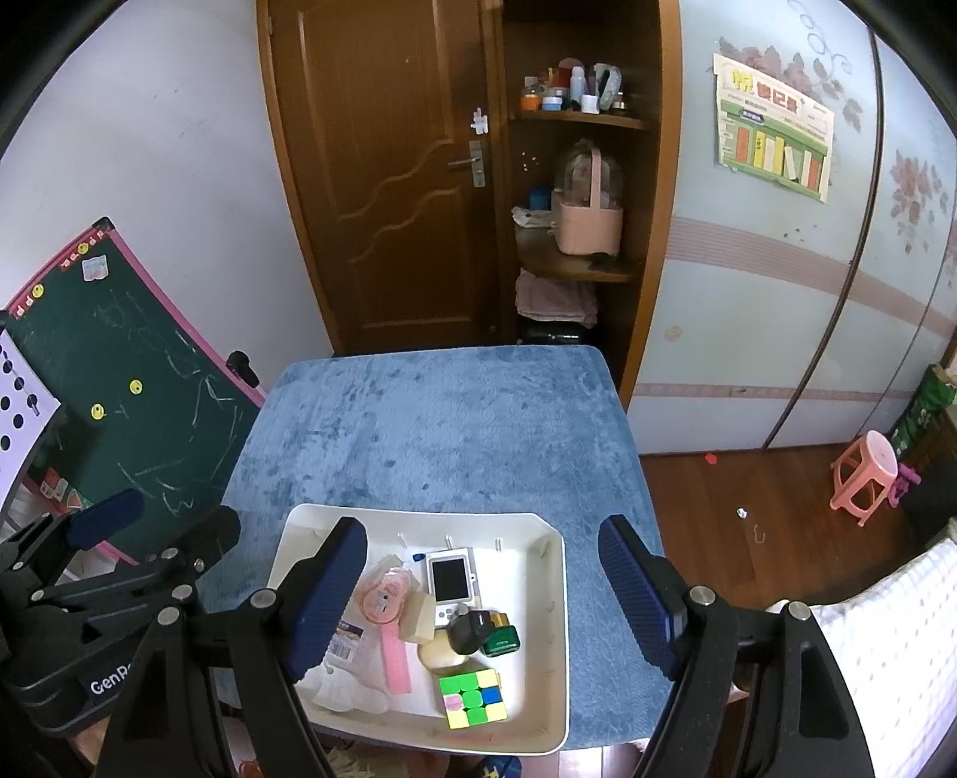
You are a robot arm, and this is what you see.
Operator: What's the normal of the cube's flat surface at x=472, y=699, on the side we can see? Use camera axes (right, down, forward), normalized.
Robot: x=-0.09, y=-0.74, z=-0.67
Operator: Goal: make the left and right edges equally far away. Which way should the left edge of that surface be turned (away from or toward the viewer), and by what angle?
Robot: Turn it toward the viewer by 6 degrees.
